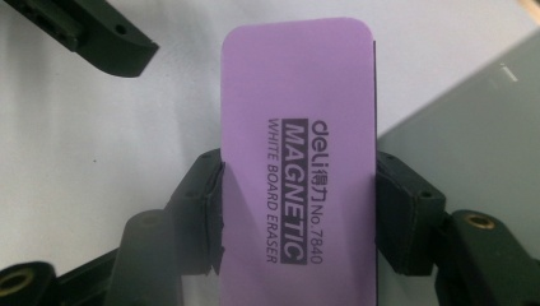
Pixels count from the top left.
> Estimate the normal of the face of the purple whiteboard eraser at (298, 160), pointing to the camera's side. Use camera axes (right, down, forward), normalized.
[-0.18, -0.02, -0.98]
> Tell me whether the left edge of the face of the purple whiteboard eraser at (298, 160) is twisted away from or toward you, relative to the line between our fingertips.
away
